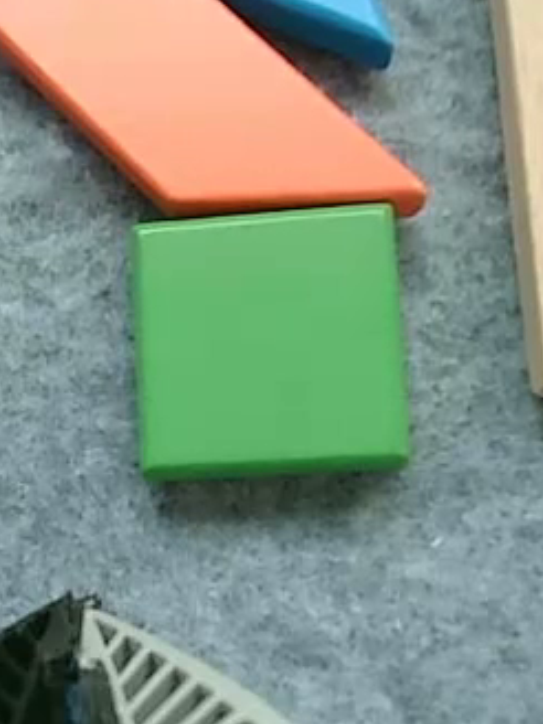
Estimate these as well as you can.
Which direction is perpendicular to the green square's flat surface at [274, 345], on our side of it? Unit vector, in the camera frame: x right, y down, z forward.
(-0.03, -0.23, -0.97)
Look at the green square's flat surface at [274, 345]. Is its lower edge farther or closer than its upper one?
Closer.
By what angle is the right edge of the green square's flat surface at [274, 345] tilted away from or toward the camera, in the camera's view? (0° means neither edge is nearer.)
1 degree toward.
